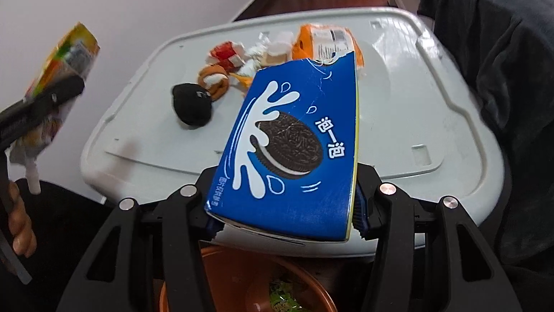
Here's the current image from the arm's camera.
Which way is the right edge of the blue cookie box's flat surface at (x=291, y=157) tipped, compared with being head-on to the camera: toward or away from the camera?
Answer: toward the camera
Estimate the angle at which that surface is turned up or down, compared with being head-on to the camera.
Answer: 30° up
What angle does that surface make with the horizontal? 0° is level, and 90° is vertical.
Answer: 2°
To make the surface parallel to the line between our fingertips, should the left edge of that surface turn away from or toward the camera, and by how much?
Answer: turn it 12° toward the camera
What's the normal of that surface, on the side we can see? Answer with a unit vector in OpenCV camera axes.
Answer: x=-0.24, y=-0.49, z=-0.84
